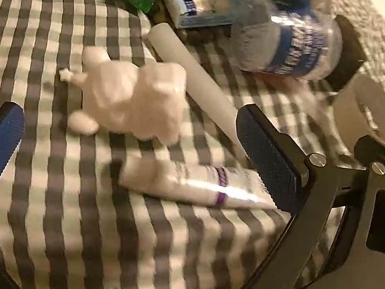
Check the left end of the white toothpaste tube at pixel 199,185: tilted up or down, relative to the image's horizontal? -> Up.
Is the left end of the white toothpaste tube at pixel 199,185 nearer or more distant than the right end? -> Nearer.
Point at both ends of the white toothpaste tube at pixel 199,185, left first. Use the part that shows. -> 122,169 and 278,193
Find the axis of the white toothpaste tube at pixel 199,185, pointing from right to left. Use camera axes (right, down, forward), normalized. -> (-0.91, -0.23, -0.34)
